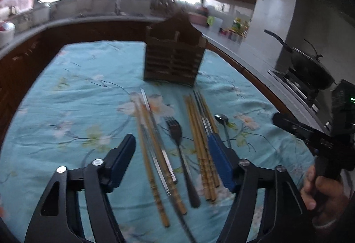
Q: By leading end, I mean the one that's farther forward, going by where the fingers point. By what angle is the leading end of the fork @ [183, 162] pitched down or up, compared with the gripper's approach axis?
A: 26 degrees up
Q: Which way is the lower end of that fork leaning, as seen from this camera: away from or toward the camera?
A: toward
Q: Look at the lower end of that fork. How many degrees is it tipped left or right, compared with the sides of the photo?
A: 15 degrees right
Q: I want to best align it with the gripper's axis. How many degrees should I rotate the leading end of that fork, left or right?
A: turn it 12 degrees right
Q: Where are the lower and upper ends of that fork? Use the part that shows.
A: [196, 207] and [171, 115]
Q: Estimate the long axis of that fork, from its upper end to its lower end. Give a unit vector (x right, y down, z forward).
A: (0.22, 0.75, -0.62)
